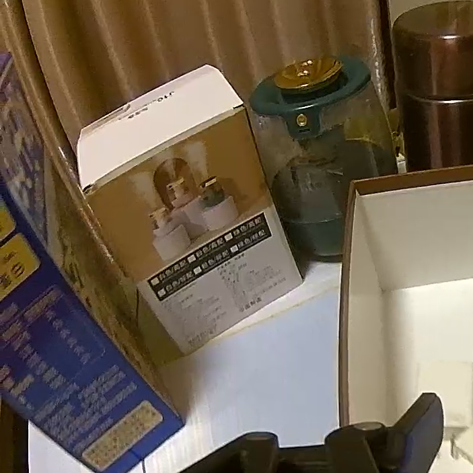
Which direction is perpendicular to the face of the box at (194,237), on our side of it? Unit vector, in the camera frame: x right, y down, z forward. (0.30, 0.49, -0.82)
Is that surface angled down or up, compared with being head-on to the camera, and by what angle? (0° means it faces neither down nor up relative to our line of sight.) Down by 30 degrees
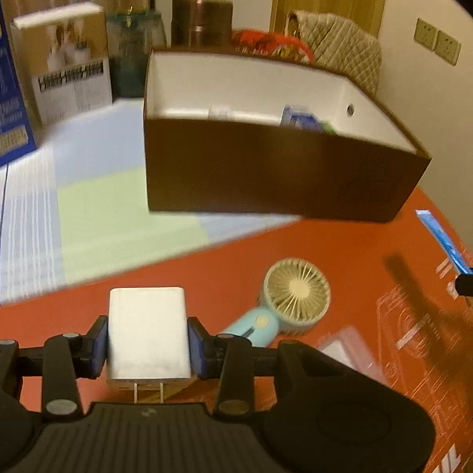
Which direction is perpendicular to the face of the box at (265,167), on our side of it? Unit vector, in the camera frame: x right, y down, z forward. (0.14, 0.80, -0.59)
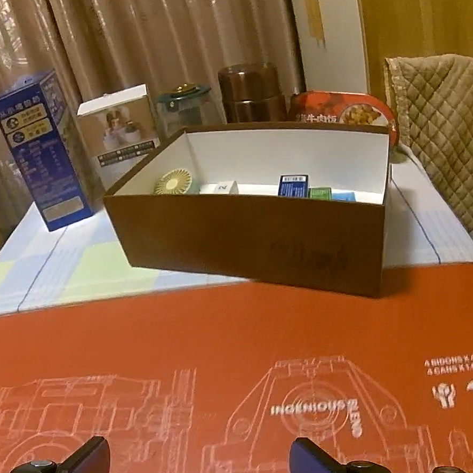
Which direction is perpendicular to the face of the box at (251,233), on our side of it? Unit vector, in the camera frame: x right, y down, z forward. (-0.34, 0.58, -0.74)
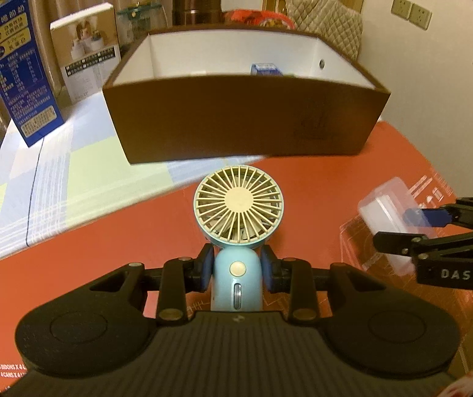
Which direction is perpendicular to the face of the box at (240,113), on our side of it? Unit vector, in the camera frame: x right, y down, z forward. (0.13, 0.84, -0.53)
